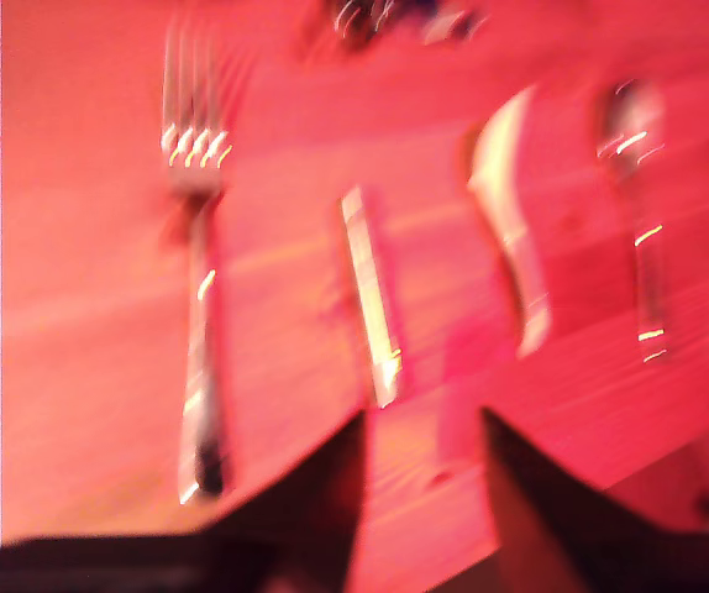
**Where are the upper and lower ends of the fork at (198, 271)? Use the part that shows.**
(189, 28) and (206, 500)

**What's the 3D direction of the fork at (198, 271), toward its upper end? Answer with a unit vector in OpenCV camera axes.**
[-0.09, -0.97, 0.23]

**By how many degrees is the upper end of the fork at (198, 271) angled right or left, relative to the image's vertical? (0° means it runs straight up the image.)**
2 degrees left

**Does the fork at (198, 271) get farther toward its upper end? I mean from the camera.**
yes

